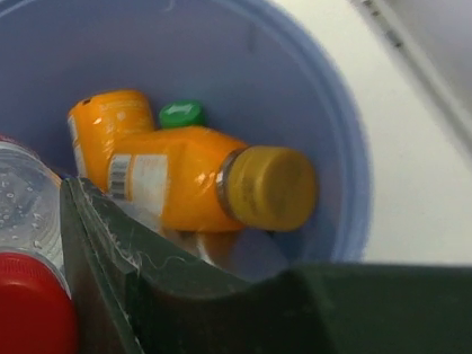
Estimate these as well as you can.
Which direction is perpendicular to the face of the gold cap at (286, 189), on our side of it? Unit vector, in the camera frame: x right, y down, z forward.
(0.22, 0.03, -0.97)
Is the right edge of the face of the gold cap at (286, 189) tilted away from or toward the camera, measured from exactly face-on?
Away
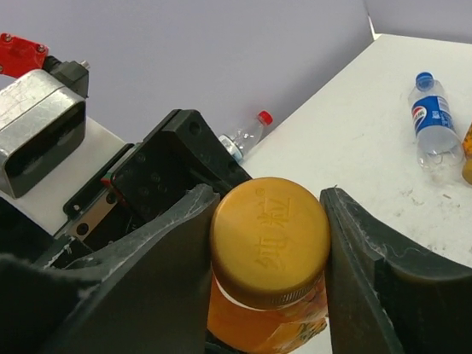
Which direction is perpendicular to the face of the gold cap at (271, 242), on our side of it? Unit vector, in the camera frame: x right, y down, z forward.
(-0.07, -0.44, -0.89)
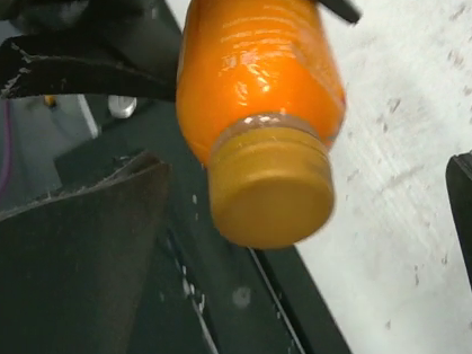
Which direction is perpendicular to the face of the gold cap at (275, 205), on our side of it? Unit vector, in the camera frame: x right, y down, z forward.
(0.03, 0.62, -0.79)
